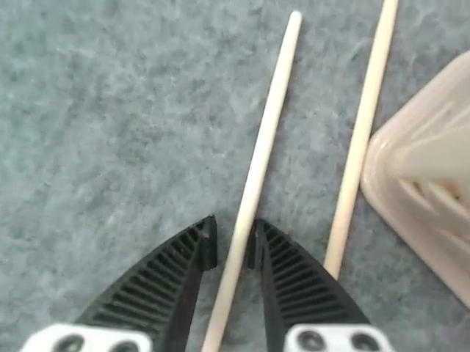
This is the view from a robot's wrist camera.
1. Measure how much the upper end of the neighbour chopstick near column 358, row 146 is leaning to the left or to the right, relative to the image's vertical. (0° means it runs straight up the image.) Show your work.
Ends: upper column 390, row 0; lower column 329, row 277
Result: Right by 12 degrees
